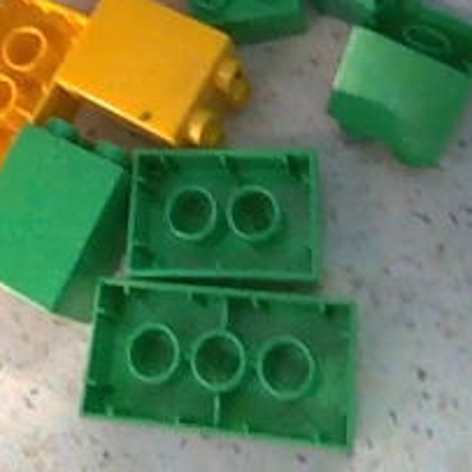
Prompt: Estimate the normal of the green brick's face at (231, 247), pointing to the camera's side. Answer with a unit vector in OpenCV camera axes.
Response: x=-0.11, y=-0.25, z=-0.96

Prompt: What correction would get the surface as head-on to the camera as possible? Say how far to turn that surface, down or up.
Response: turn it down by 14 degrees

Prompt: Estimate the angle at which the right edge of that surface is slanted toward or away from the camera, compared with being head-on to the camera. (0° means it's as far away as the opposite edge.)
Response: toward by 7 degrees

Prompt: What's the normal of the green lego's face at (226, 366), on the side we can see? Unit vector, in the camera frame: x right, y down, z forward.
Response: x=-0.11, y=-0.14, z=-0.98

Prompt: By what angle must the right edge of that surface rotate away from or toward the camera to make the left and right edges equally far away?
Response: turn it away from the camera by 7 degrees

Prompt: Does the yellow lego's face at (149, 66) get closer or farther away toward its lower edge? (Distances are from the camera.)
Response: closer

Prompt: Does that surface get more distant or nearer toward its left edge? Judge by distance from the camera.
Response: more distant

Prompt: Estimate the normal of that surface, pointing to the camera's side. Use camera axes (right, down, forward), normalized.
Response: x=-0.16, y=-0.17, z=-0.97

